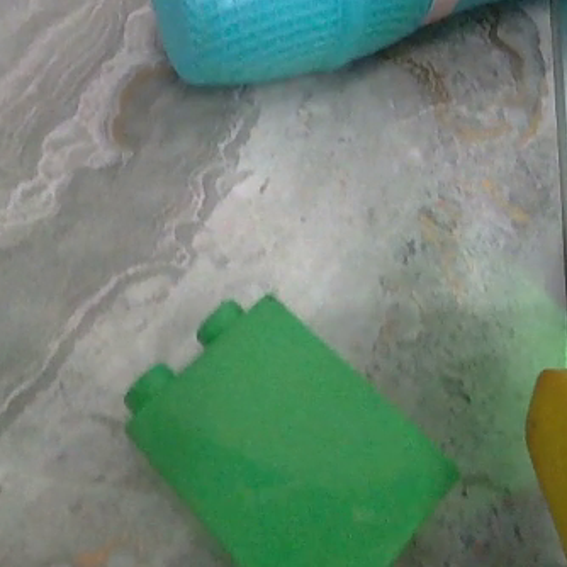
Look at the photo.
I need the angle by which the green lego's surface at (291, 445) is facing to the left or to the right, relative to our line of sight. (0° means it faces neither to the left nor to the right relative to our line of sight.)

4° right

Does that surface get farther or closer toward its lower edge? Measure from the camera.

Closer

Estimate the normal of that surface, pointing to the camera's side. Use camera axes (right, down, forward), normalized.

[0.06, -0.38, -0.92]

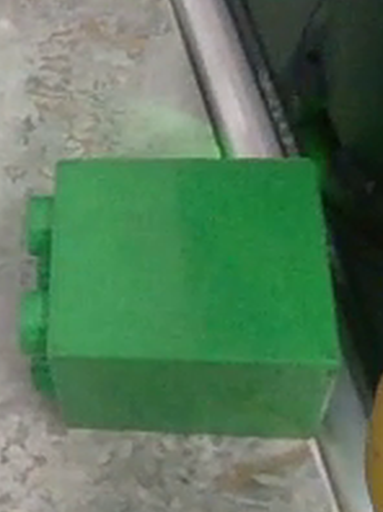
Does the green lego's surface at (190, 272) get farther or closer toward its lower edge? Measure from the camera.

Closer

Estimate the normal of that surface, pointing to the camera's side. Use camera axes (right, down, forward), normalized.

[0.05, -0.43, -0.90]

